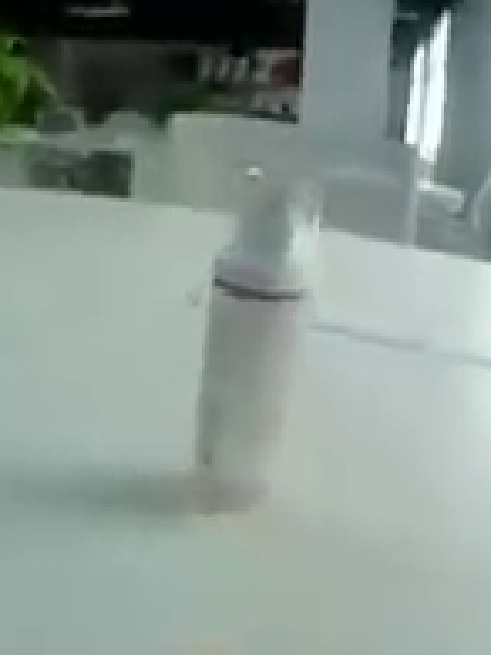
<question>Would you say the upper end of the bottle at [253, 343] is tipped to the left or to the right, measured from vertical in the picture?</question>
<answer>right</answer>
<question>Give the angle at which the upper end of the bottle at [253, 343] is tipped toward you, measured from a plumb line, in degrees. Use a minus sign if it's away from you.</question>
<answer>-4</answer>
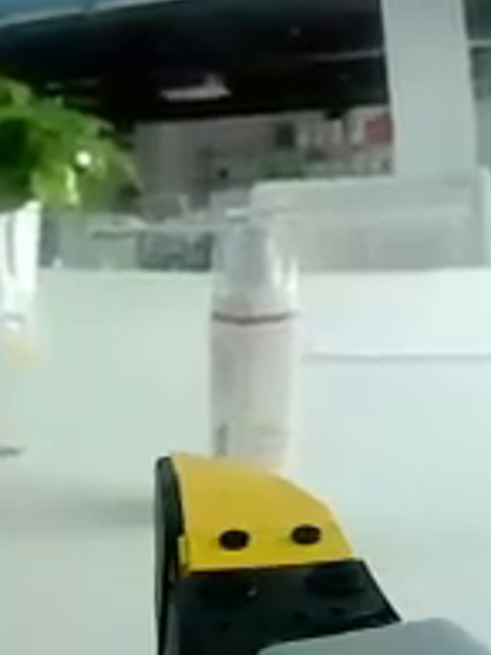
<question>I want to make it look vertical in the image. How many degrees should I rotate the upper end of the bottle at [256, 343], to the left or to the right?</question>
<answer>turn it left by 1°</answer>
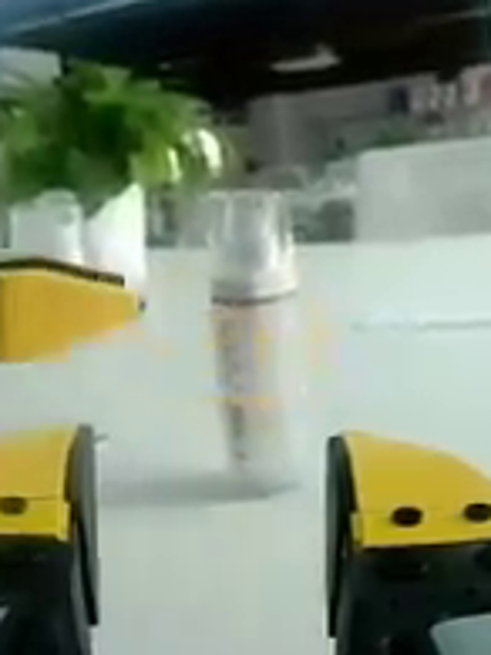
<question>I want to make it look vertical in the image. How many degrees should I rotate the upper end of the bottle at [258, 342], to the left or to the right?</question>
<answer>turn it right by 1°</answer>
